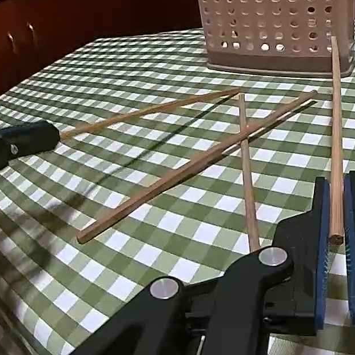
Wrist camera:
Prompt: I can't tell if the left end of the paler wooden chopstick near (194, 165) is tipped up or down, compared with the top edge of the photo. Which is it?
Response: down

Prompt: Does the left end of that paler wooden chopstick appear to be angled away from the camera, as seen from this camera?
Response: no

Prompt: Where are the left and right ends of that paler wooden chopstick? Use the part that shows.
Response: (76, 239) and (316, 91)

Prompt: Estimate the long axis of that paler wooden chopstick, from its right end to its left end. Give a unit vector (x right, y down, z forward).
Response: x=-0.83, y=0.51, z=-0.24

